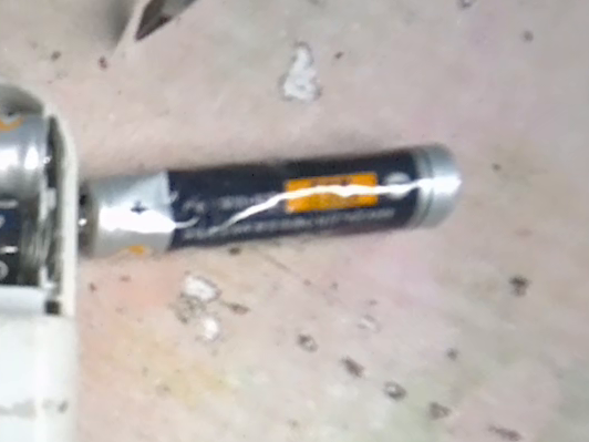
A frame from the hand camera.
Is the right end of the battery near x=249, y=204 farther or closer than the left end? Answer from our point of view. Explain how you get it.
Ends: right x=460, y=184; left x=81, y=221
Axis, left to right (right, down, forward): [0.84, -0.05, 0.54]
Result: Farther
